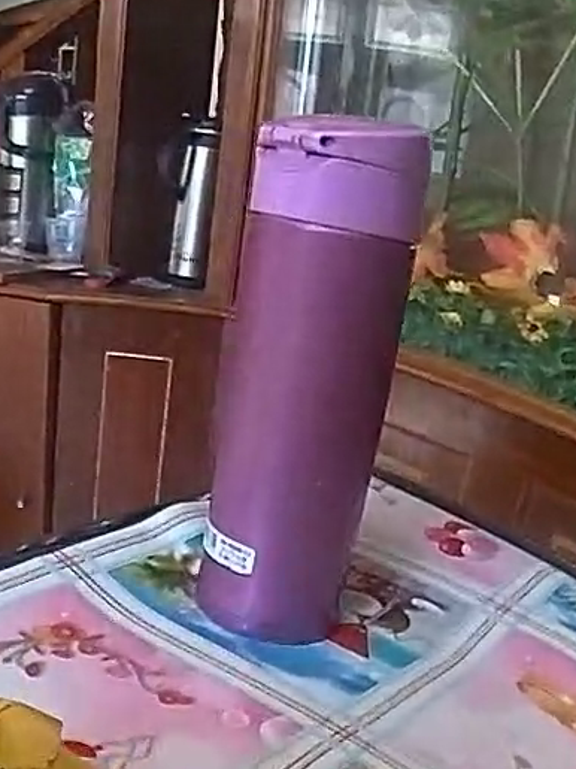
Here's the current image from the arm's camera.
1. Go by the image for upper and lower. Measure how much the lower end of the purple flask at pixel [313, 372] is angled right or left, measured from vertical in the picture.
Left by 11°
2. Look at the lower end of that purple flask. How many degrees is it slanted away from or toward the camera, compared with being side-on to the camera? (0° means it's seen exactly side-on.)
Away by 12°
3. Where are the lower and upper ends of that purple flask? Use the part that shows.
[259, 637] and [356, 113]
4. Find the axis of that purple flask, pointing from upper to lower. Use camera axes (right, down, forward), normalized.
(-0.19, 0.96, 0.20)
